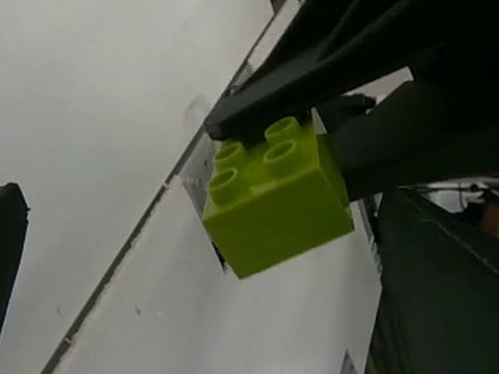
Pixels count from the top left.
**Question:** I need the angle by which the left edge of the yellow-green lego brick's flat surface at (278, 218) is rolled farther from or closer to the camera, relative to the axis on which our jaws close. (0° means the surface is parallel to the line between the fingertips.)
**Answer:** 4 degrees farther from the camera

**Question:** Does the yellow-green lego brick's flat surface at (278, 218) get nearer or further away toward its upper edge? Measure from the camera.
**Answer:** nearer

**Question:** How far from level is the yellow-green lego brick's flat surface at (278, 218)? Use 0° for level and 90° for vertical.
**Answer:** 71 degrees

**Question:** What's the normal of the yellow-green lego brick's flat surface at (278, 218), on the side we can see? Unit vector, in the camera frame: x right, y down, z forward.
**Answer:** [-0.03, 0.50, -0.87]

